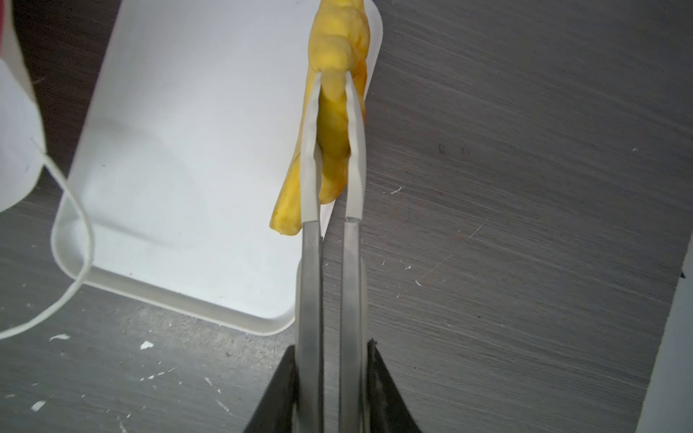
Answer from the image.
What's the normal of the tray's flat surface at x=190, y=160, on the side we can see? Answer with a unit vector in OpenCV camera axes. [0.13, 0.02, -0.99]
